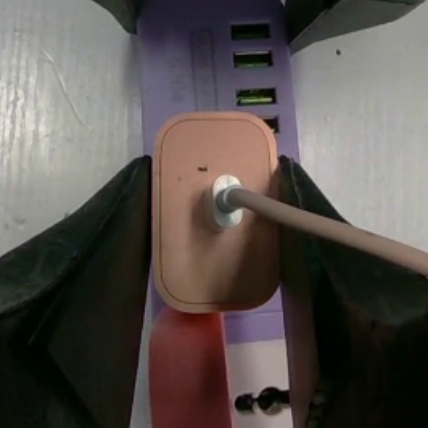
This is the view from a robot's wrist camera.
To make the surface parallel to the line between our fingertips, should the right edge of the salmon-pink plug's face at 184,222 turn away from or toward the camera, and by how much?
turn it 6 degrees toward the camera

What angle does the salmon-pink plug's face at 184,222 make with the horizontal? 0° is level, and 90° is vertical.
2 degrees

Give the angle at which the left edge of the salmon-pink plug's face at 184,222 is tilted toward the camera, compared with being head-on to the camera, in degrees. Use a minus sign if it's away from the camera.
1

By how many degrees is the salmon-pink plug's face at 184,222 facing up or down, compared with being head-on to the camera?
2 degrees up

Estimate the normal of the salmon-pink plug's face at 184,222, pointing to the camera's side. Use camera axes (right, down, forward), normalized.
x=0.06, y=-0.05, z=-1.00

